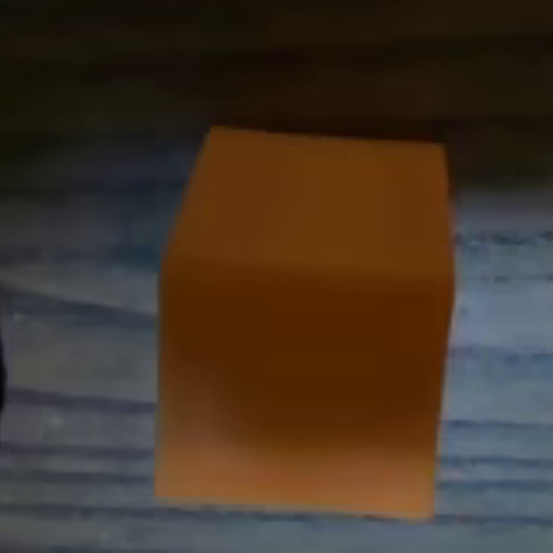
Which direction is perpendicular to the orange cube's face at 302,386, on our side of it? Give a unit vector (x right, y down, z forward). x=-0.07, y=0.39, z=-0.92
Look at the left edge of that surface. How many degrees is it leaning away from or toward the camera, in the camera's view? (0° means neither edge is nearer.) away from the camera by 3 degrees
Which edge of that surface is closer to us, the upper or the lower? the upper edge
